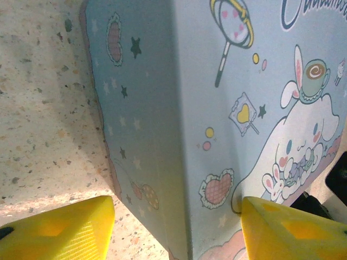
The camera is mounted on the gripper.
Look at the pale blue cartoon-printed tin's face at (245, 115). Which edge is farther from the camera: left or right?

The right edge.

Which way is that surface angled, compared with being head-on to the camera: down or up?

Down.

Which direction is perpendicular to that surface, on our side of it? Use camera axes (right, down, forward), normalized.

x=0.61, y=0.22, z=-0.76

